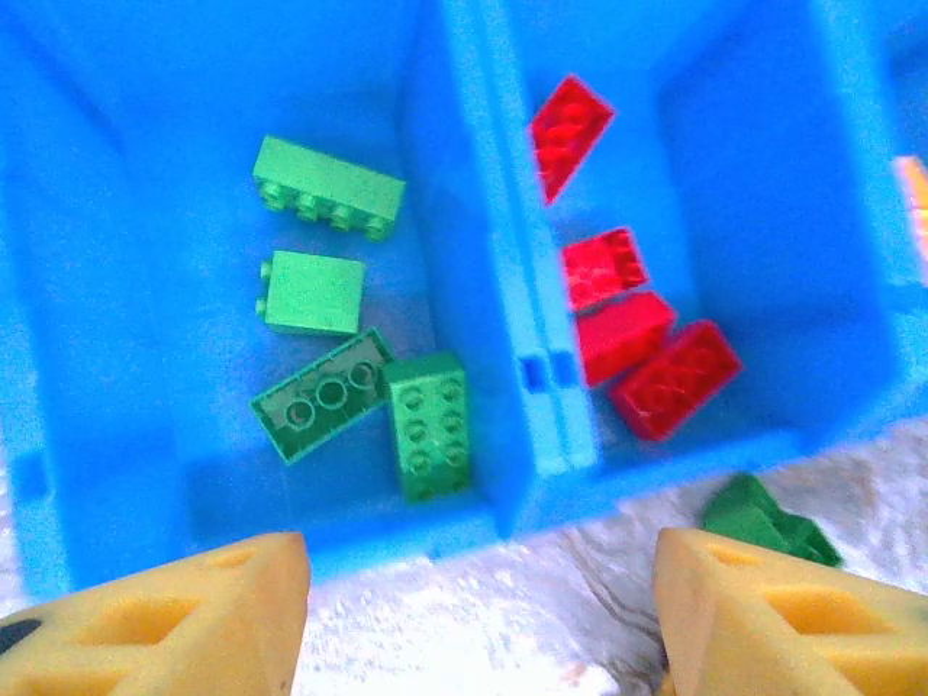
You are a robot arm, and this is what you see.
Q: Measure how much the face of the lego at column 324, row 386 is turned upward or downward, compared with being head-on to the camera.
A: 4° up
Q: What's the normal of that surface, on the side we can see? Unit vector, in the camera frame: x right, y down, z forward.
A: (0.20, -0.14, -0.97)
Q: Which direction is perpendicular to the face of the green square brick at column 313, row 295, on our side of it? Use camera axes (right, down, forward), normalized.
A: (0.21, -0.09, -0.97)
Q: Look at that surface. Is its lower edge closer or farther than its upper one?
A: closer
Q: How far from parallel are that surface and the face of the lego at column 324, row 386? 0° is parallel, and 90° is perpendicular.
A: 3°
